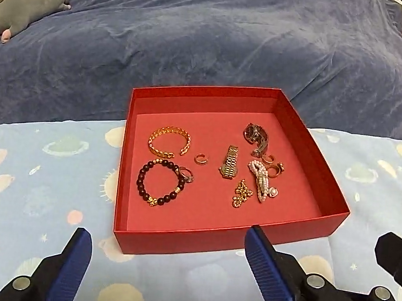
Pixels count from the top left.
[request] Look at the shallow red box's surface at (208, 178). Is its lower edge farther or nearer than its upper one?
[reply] nearer
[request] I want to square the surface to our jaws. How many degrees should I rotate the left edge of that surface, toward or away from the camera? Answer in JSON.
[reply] {"turn": "toward", "degrees": 2}
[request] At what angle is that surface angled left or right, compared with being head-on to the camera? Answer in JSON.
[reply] {"direction": "right", "degrees": 8}
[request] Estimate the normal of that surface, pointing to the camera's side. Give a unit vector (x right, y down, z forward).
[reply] x=0.08, y=-0.71, z=-0.70
